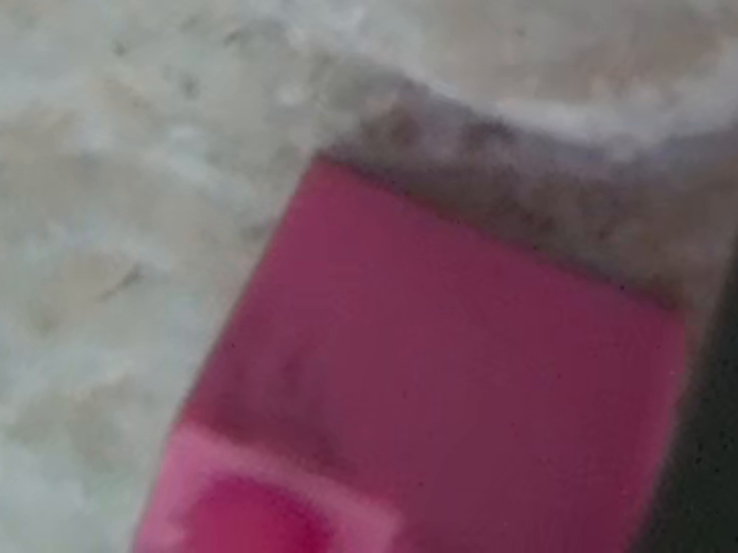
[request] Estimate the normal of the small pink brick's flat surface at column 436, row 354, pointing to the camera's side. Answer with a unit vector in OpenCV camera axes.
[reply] x=0.08, y=-0.46, z=-0.89
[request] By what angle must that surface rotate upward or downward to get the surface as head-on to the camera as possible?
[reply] Turn it downward by 25 degrees
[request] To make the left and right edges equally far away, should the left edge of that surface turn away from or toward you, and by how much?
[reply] Turn it away from me by 7 degrees
